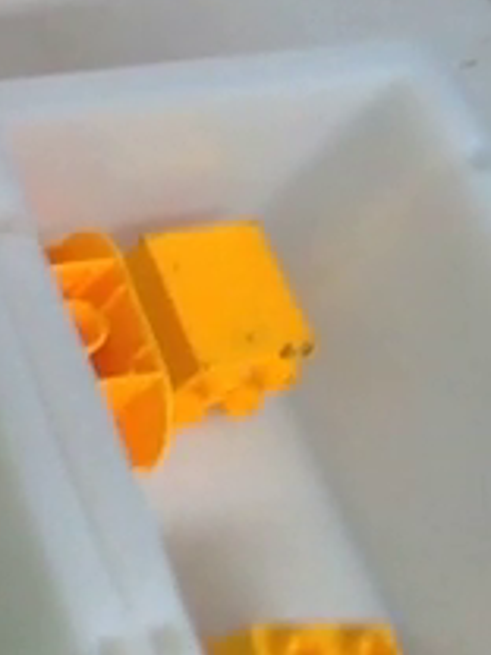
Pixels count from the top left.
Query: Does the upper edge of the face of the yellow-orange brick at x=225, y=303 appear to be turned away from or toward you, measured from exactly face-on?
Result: Away.
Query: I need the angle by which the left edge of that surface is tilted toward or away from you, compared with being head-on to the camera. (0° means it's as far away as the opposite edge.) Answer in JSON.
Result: {"direction": "toward", "degrees": 32}
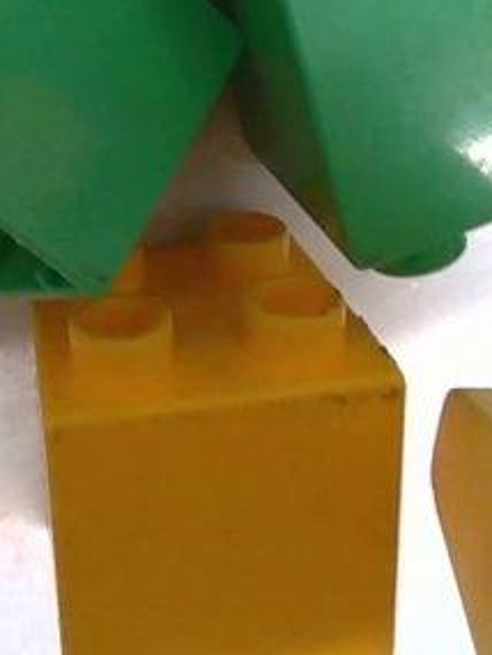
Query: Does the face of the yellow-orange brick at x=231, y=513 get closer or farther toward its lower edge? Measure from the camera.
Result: Farther.
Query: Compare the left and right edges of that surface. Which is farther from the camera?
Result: The right edge.
